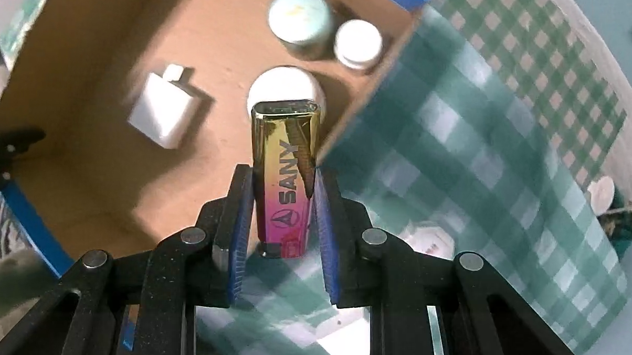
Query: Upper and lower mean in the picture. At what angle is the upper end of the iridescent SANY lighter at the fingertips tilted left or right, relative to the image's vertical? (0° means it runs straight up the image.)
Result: Right by 3 deg.
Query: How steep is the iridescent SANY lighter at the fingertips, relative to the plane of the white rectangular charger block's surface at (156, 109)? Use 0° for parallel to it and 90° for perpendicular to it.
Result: 14 deg.
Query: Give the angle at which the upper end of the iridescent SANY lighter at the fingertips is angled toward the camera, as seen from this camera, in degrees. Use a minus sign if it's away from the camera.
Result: 29
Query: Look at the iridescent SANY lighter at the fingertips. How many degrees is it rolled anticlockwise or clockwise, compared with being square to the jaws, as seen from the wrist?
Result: Clockwise by 2 deg.
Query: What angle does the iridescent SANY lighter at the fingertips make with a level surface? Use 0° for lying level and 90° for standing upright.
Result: 16 deg.
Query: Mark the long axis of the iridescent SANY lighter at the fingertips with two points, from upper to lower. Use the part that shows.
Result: (288, 99) and (280, 258)
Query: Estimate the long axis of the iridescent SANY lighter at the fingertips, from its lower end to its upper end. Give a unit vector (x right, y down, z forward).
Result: [0.08, -0.89, -0.45]
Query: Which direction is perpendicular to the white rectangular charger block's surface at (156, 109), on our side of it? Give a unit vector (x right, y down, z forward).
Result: [0.00, 0.21, -0.98]
